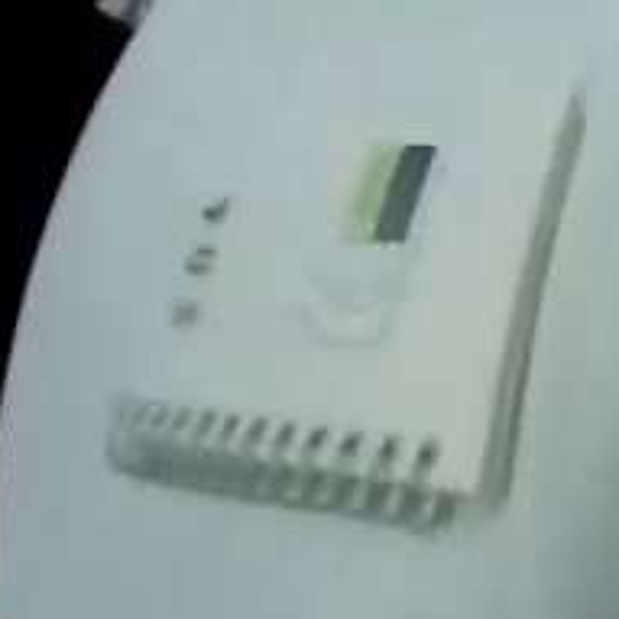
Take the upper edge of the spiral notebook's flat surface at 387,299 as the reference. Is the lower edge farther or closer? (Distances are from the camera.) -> Closer.
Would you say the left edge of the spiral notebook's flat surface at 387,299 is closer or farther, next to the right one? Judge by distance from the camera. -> Farther.
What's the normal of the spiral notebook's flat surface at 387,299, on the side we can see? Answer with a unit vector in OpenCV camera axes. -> [-0.58, -0.28, -0.77]
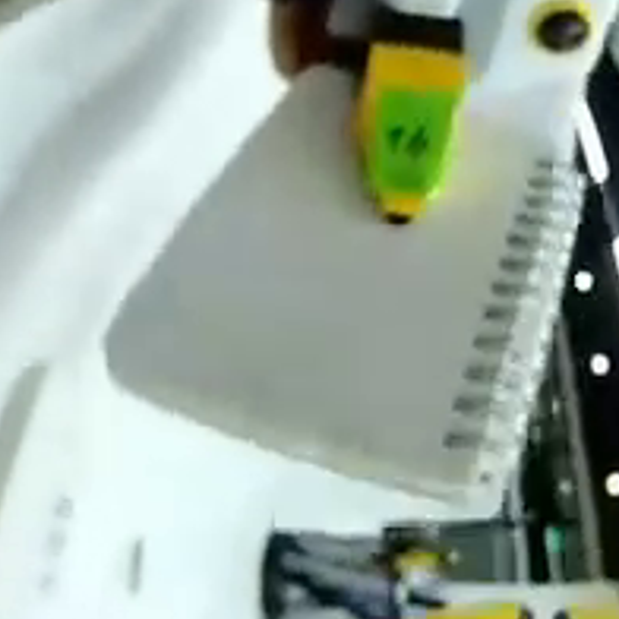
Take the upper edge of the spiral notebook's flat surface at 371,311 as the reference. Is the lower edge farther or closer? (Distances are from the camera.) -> Closer.
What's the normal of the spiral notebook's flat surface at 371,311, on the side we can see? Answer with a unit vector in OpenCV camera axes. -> [0.00, -0.63, -0.78]
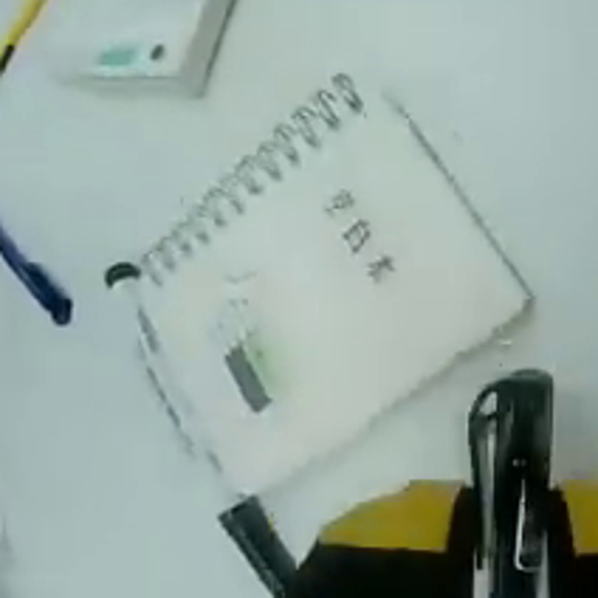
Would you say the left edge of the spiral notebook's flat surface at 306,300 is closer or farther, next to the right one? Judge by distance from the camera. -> Farther.
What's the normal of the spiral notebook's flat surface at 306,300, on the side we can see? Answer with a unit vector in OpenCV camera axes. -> [-0.50, -0.05, -0.86]
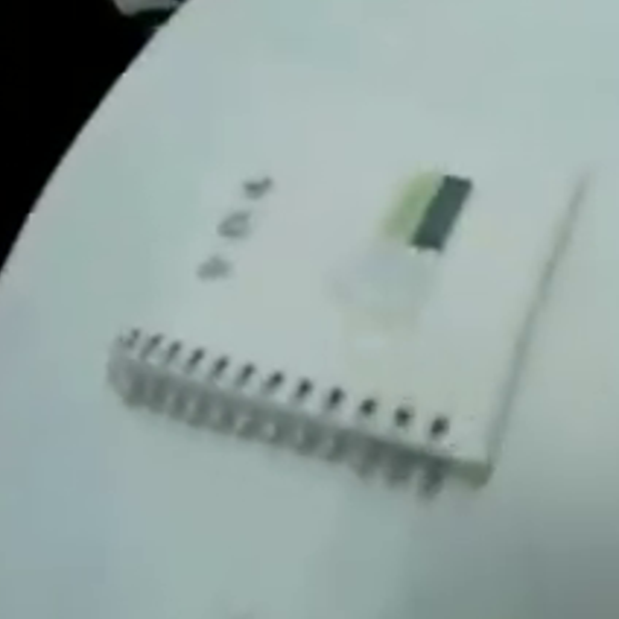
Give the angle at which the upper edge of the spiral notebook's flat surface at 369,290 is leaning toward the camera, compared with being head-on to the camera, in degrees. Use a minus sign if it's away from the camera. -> -26
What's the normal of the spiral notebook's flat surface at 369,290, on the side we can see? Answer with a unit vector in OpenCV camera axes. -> [-0.37, -0.39, -0.84]
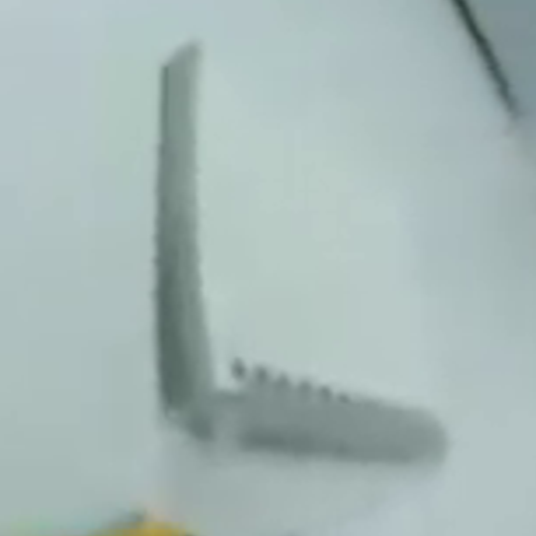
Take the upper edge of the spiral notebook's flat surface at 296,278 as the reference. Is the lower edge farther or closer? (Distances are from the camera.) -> Closer.
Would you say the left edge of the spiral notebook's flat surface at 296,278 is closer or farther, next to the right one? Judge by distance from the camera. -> Closer.
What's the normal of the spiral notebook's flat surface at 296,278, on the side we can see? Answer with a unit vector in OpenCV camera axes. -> [0.82, -0.30, -0.49]
